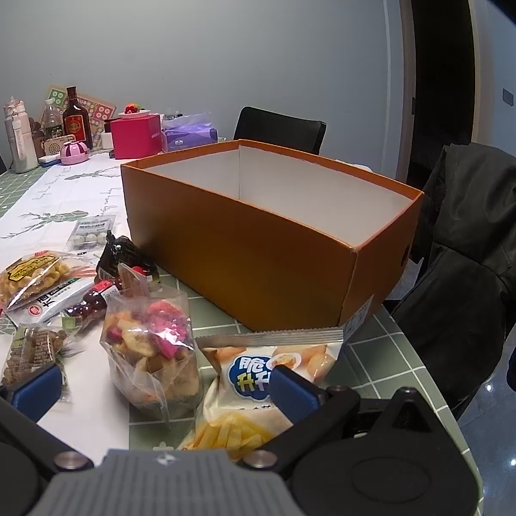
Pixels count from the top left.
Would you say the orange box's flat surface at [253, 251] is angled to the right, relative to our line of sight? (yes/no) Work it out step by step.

Normal (right, down, forward): (-0.65, 0.33, -0.68)
Result: No.

